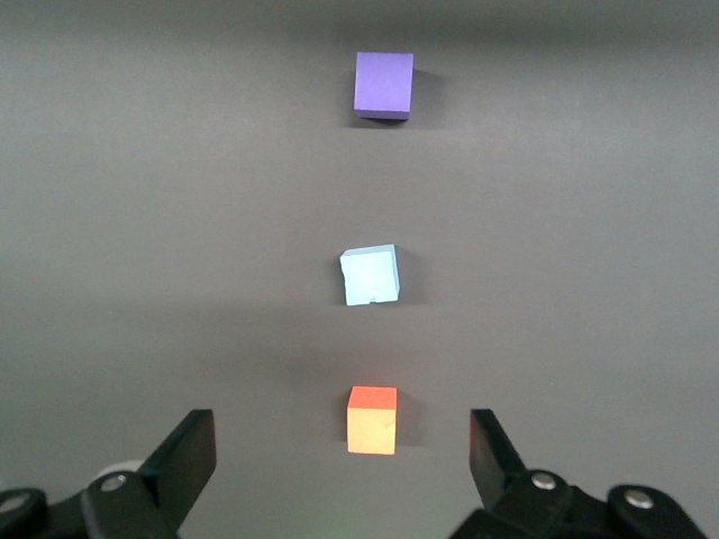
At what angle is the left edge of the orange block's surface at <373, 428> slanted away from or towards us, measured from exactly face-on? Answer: Away by 4°.
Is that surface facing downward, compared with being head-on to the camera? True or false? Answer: True.
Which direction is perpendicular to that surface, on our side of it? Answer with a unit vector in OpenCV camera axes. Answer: (-0.09, 0.18, -0.98)
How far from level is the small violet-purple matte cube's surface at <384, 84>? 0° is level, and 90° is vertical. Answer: 0°.
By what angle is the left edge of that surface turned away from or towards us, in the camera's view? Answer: Away by 3°.
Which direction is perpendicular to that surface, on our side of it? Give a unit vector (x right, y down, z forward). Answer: (-0.11, 0.18, -0.98)
